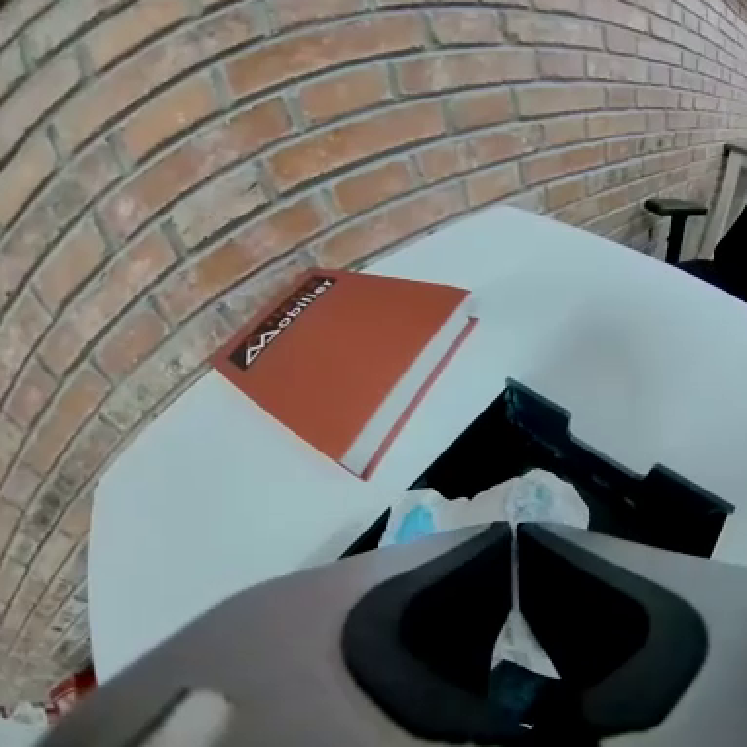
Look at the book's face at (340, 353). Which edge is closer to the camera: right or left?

Right.

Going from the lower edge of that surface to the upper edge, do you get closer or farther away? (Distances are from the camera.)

Farther away.

